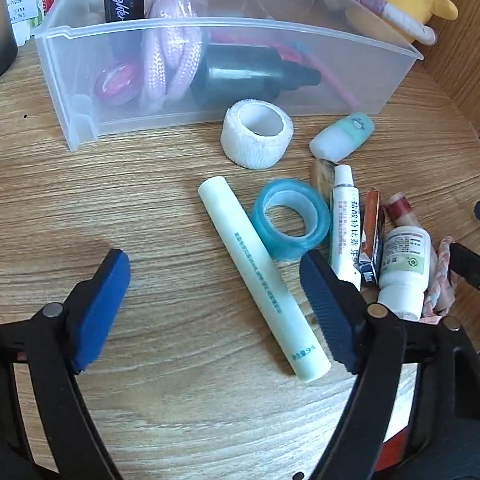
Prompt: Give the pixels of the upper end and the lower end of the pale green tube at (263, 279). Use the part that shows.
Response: (209, 178) and (317, 378)

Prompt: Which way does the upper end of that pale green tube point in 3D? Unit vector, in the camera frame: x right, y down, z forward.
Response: (-0.45, -0.85, 0.26)

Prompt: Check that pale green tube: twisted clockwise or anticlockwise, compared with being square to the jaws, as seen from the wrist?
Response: anticlockwise

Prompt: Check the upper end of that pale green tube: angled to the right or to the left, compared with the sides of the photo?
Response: left

